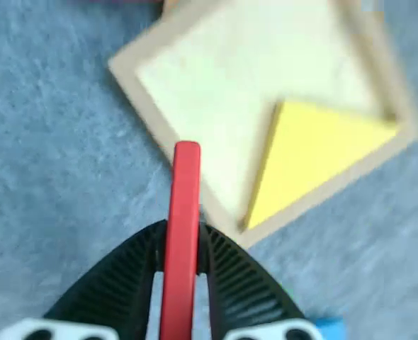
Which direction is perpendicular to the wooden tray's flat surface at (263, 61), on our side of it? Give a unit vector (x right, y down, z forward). [0.05, 0.21, -0.98]
